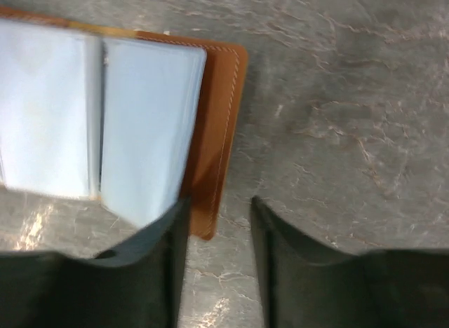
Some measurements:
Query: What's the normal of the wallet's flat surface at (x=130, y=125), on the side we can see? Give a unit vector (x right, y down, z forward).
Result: x=-0.29, y=0.22, z=-0.93
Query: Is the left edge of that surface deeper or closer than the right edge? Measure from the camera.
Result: Deeper.
